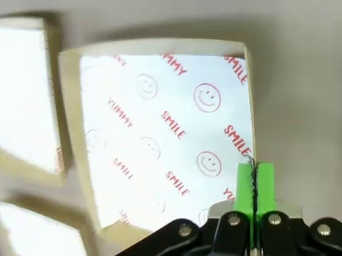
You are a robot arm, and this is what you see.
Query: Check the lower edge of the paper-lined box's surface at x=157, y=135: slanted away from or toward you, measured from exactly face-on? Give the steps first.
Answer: Normal (right, down, forward): (-0.53, 0.33, -0.78)
Result: away
